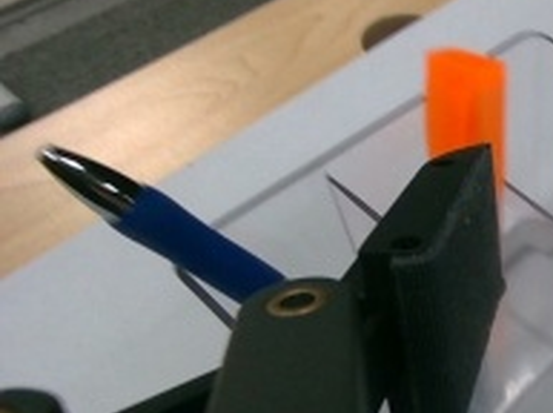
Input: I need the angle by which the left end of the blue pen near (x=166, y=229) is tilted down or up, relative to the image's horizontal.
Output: Up by 33°
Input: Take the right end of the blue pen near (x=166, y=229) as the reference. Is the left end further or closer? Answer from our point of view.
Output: Closer
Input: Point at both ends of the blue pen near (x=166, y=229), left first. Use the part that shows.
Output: (x=43, y=149) and (x=268, y=296)
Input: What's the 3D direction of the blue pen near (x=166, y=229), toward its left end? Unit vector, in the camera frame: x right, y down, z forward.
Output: (-0.68, -0.60, -0.43)
